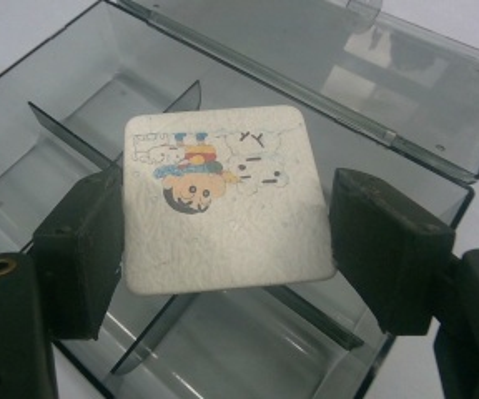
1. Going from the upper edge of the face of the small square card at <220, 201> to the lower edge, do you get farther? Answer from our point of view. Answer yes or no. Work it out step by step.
Normal (right, down, forward): (0.07, -0.28, -0.96)
Result: No
